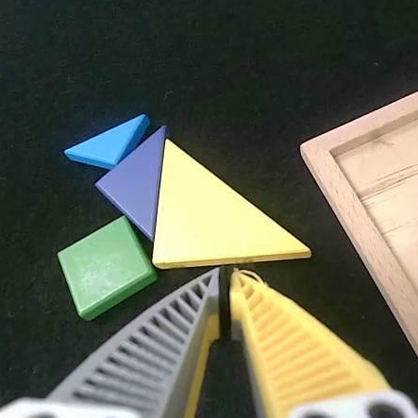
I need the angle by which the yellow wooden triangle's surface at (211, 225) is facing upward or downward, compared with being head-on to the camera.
Up by 25 deg

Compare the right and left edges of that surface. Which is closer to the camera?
Right

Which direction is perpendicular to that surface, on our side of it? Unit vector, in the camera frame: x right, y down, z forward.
x=-0.28, y=-0.45, z=-0.85

